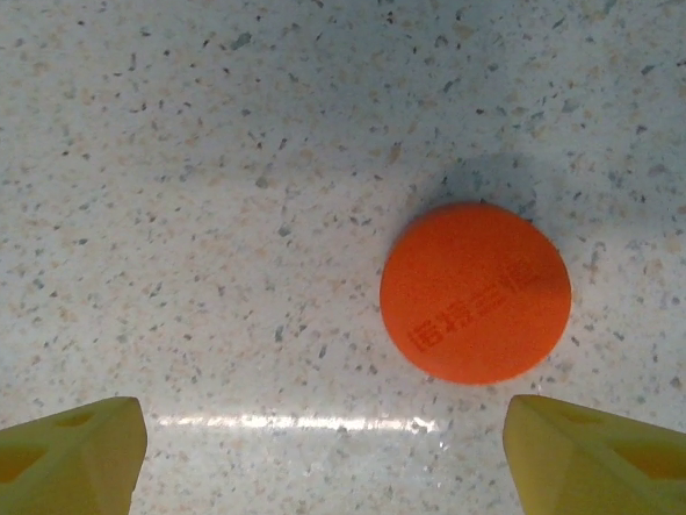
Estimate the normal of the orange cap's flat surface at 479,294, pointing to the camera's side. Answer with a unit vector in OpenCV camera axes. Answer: (-0.15, 0.17, -0.97)
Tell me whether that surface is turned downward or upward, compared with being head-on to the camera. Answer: down
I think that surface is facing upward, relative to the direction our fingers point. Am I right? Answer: yep
